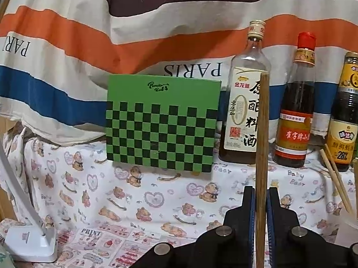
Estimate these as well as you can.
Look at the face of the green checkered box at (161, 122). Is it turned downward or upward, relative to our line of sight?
Down.

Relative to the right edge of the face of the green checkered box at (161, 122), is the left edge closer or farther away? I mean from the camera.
Farther away.

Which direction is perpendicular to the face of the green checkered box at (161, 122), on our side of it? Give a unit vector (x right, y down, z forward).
(-0.19, 0.21, -0.96)

